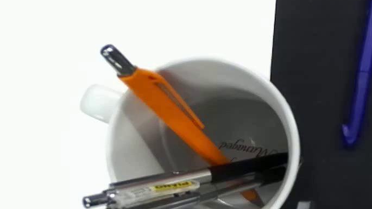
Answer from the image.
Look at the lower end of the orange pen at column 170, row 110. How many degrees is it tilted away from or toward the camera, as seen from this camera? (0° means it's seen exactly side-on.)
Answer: Away by 33°
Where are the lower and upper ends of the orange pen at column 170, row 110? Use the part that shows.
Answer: column 224, row 165 and column 106, row 45
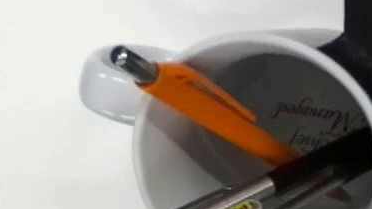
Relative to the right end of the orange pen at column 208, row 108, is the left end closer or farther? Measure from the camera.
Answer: Closer
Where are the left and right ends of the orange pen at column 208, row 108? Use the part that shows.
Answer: column 114, row 47 and column 293, row 162
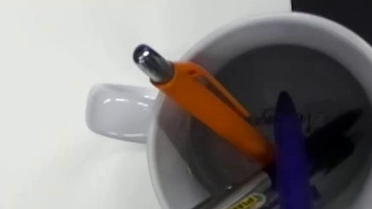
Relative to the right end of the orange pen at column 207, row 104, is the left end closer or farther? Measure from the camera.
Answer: Closer
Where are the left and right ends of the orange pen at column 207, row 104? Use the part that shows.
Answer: column 137, row 45 and column 273, row 159
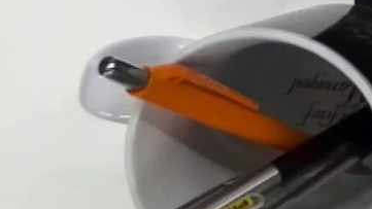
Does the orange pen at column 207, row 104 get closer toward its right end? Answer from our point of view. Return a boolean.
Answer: False
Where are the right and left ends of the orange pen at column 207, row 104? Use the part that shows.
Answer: column 303, row 145 and column 103, row 59
